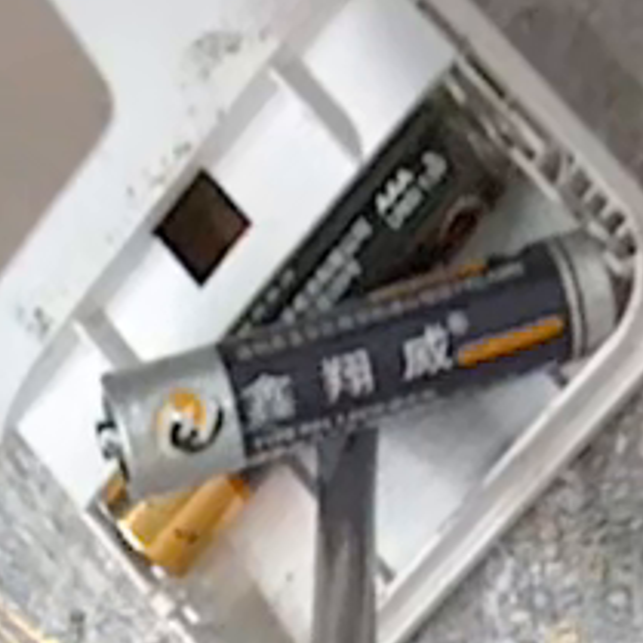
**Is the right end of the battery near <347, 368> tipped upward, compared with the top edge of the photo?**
yep

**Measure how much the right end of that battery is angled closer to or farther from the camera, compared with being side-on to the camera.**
closer by 20°

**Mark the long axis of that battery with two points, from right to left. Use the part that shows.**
<589, 287> and <110, 448>

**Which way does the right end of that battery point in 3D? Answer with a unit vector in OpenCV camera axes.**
(0.90, -0.28, -0.34)

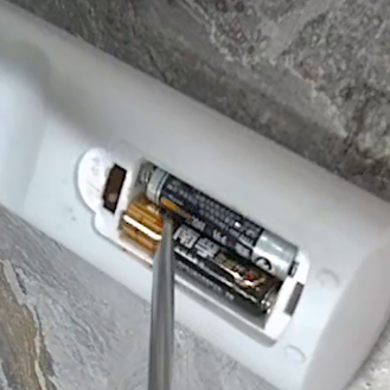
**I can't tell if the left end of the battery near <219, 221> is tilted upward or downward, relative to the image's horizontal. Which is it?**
up

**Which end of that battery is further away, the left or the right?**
left

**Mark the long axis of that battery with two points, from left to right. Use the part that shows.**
<147, 176> and <291, 267>

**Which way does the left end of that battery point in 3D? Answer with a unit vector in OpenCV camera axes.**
(-0.78, -0.45, 0.44)

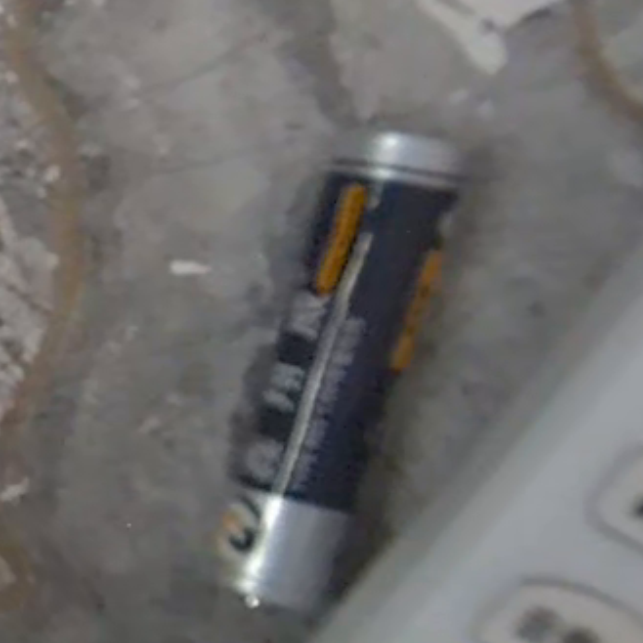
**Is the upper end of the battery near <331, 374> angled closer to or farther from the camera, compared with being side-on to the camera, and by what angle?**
closer by 1°

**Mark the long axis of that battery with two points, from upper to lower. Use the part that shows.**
<405, 131> and <260, 607>

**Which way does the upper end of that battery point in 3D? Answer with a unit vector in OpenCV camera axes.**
(0.24, -0.97, 0.00)

